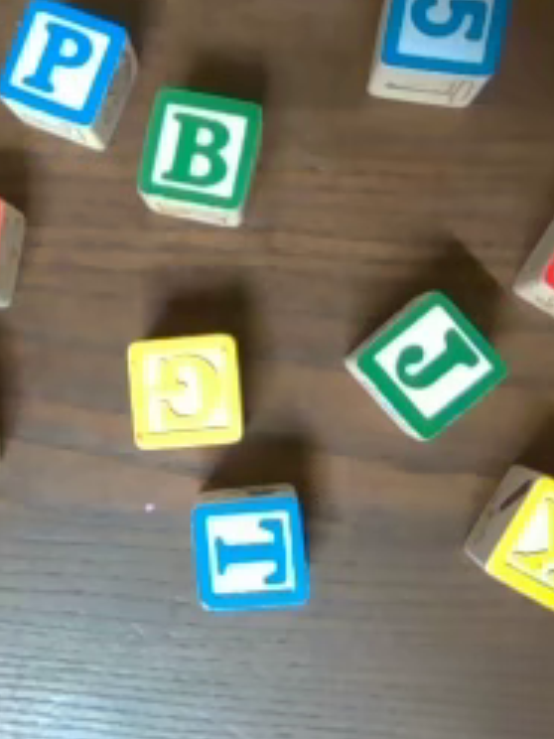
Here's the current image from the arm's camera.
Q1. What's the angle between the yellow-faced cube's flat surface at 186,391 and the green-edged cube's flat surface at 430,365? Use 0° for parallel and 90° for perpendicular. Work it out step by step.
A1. Normal (right, down, forward): [0.01, 0.01, -1.00]
Other normal: [-0.01, 0.00, -1.00]
Result: 1 deg

